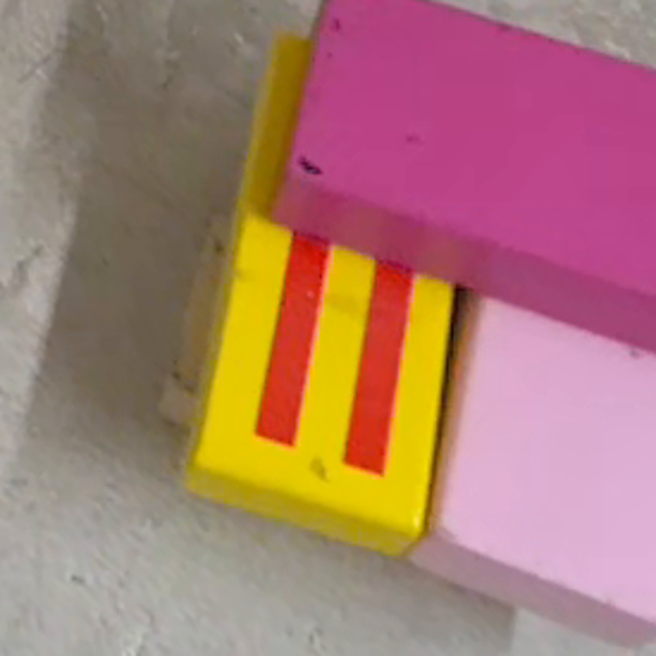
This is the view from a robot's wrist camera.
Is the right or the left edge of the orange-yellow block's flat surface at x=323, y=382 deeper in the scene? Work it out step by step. Normal (right, down, forward): x=0.21, y=-0.27, z=-0.94
Result: right
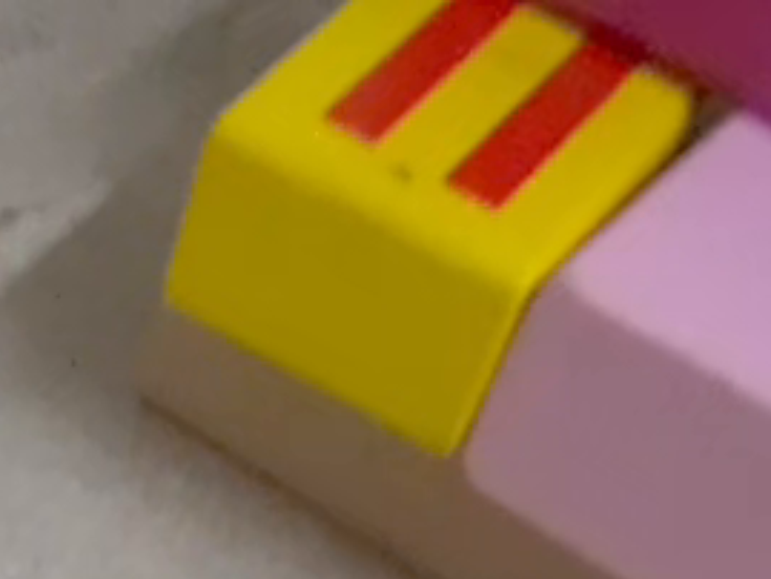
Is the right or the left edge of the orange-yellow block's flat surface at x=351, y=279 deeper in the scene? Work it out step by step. Normal (right, down, forward): x=-0.39, y=0.30, z=-0.87
Result: left
